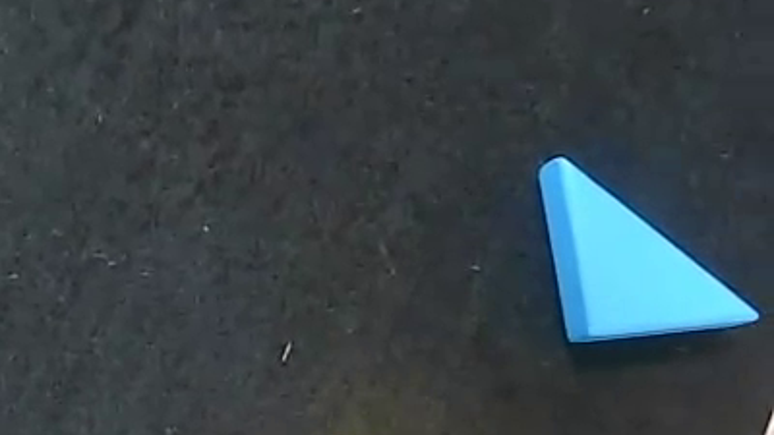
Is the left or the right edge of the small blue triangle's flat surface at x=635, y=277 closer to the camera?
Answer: left
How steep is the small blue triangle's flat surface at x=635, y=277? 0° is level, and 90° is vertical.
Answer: 2 degrees
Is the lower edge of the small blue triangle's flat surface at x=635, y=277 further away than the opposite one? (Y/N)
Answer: N
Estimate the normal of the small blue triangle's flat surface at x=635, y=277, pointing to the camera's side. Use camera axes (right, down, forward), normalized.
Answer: [0.32, -0.24, -0.91]
